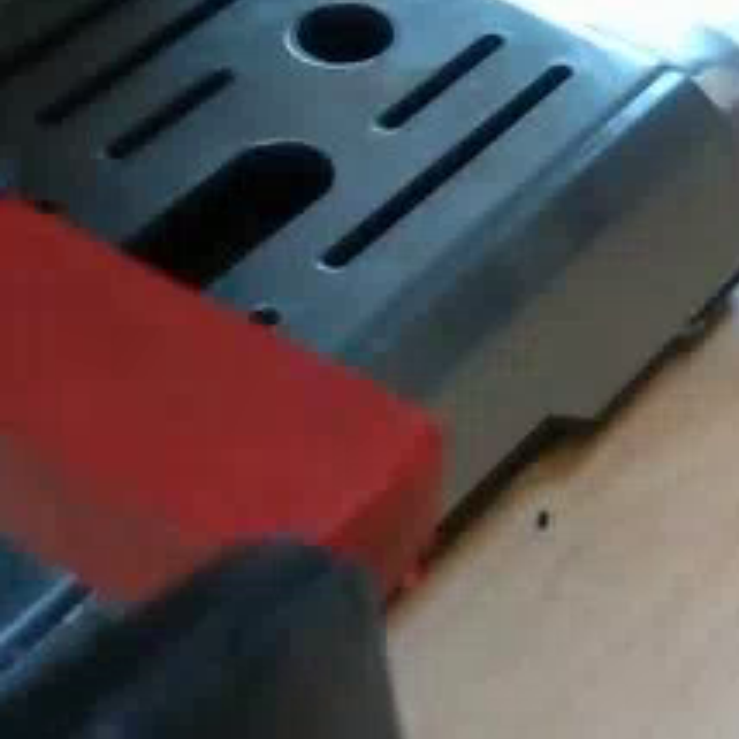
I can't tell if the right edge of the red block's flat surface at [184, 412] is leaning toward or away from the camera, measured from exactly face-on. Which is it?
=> Toward.
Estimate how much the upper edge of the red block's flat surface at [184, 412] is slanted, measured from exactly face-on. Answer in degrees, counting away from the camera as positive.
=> 40
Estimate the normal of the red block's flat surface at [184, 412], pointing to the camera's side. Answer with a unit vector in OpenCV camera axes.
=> x=-0.08, y=-0.64, z=-0.76
